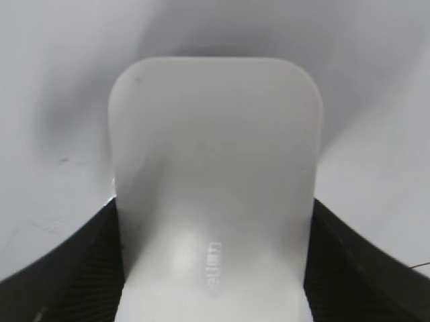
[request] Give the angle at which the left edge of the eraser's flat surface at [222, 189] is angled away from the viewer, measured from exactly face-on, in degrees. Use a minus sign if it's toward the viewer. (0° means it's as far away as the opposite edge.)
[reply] -1
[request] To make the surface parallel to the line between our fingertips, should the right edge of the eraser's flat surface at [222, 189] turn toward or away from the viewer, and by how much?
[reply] turn it away from the viewer by 2 deg
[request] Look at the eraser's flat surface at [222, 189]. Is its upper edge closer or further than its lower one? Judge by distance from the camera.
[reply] closer
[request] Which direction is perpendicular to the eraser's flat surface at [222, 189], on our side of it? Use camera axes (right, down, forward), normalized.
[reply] (-0.01, 0.26, -0.97)
